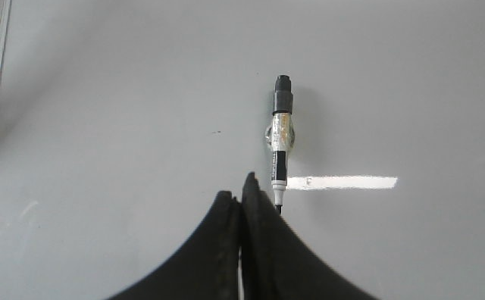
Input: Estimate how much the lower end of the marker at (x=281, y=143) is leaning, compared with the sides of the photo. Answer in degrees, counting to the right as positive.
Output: -3
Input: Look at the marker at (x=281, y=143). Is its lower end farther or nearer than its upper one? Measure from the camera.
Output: Nearer
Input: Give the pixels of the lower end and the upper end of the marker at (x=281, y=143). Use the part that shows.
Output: (x=277, y=213) and (x=285, y=75)
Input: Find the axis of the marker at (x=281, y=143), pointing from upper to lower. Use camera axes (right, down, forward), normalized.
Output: (-0.08, 0.97, -0.21)
